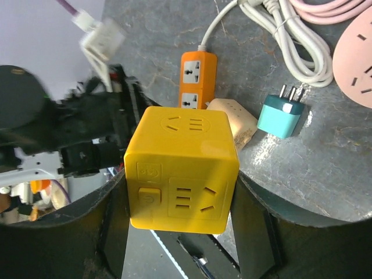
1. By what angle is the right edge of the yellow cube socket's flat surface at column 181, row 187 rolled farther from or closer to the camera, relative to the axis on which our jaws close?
1 degree closer
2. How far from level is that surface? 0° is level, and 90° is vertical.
45 degrees
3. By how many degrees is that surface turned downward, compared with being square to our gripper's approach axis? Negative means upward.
-25
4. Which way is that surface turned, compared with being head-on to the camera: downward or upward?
Down
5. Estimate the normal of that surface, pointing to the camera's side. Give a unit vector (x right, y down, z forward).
(-0.01, 0.42, -0.91)
